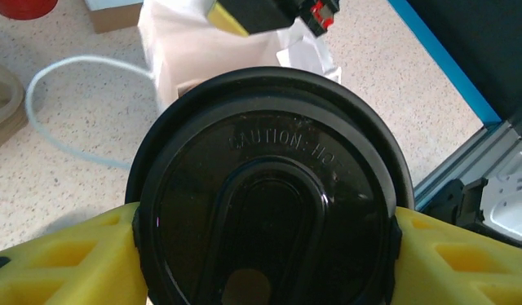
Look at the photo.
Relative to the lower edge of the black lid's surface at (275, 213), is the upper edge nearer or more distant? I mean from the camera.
nearer
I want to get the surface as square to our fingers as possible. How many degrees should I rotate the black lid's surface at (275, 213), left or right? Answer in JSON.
{"turn": "none", "degrees": 0}
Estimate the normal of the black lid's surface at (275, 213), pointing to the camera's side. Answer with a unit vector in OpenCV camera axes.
[-0.02, 0.13, -0.99]
